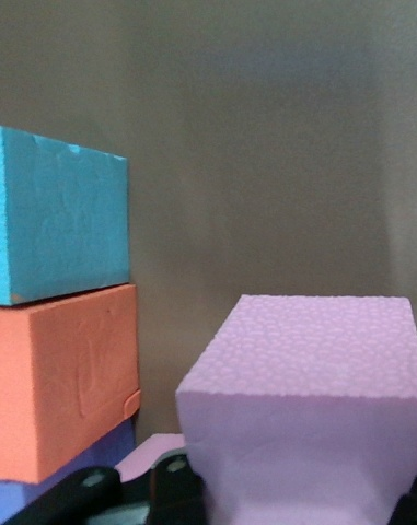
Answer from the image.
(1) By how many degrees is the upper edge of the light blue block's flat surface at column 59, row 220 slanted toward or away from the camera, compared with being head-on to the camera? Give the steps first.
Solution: Normal (right, down, forward): (0.91, 0.00, -0.42)
Result: Away from the camera by 3 degrees
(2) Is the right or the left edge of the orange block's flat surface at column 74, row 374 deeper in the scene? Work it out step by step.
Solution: Normal (right, down, forward): (0.90, 0.02, -0.43)
Result: The right edge
